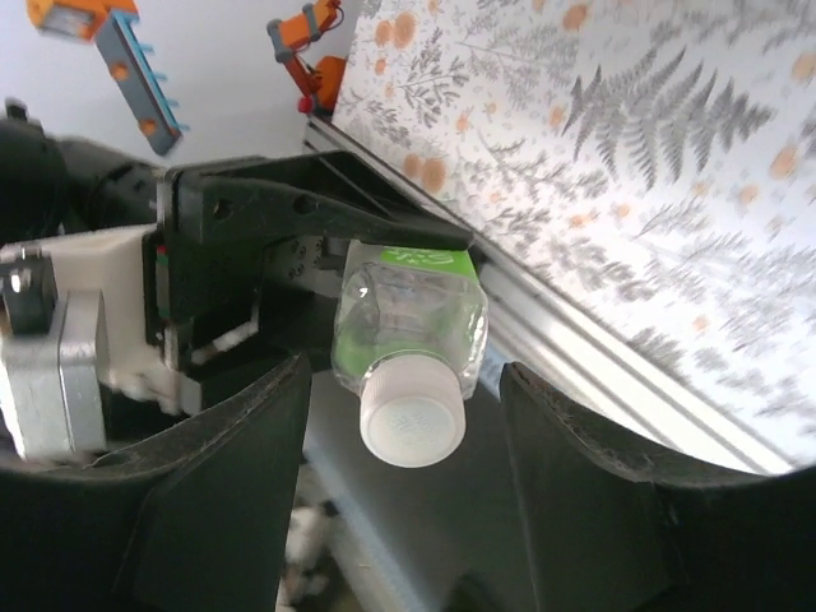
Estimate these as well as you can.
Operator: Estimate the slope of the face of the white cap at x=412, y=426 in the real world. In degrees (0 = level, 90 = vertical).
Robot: 52 degrees
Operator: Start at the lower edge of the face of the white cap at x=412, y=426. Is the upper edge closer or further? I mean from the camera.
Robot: Closer
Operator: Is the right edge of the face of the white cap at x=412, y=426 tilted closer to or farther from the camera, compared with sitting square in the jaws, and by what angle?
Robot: 1 degree farther
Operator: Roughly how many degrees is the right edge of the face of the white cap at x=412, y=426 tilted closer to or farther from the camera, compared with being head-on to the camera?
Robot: 2 degrees farther
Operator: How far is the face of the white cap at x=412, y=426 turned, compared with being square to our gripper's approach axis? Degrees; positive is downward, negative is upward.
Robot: -28
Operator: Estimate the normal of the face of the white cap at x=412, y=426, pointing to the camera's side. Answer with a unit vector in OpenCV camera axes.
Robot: x=0.01, y=0.37, z=-0.93
